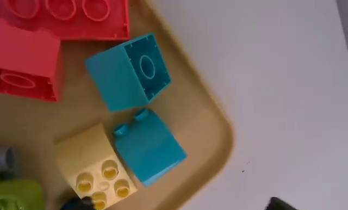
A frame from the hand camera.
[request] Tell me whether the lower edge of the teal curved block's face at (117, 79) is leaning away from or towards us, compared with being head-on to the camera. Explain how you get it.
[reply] Normal (right, down, forward): x=-0.37, y=0.44, z=-0.82
Result: Away
